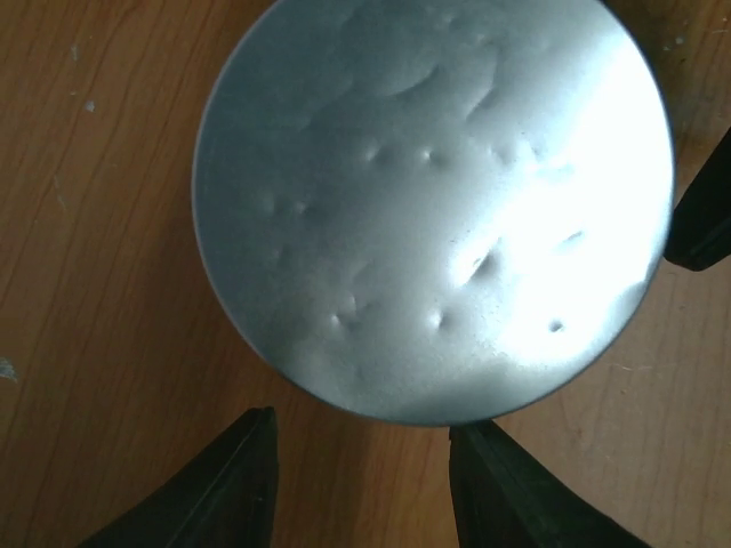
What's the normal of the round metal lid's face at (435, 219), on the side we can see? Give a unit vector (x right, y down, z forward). x=0.00, y=0.02, z=-1.00
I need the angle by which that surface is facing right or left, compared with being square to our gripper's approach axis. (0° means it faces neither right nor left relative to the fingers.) 0°
